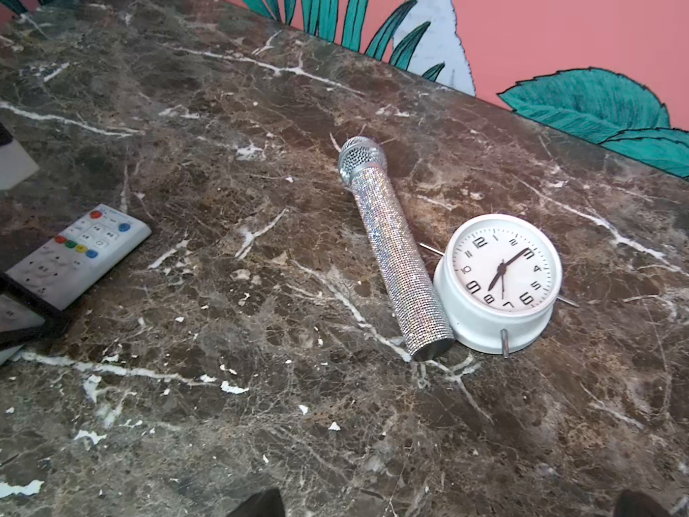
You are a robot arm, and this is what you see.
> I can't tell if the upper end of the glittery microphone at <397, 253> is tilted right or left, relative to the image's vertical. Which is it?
left
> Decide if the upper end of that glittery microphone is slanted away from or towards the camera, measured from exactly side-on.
away
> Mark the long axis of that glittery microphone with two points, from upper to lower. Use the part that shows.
<353, 137> and <435, 356>
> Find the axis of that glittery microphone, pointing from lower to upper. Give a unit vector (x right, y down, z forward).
[-0.22, -0.77, 0.59]
